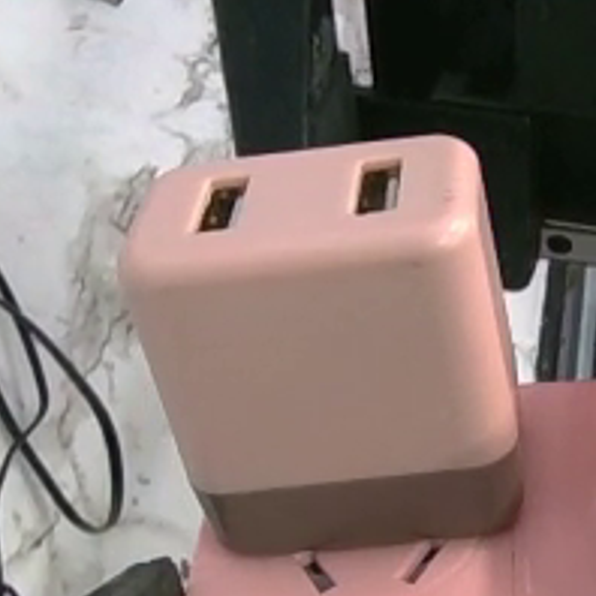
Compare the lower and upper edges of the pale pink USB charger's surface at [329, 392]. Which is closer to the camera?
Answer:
Upper.
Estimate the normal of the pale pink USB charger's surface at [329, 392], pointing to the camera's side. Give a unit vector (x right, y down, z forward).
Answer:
[-0.10, 0.60, -0.80]
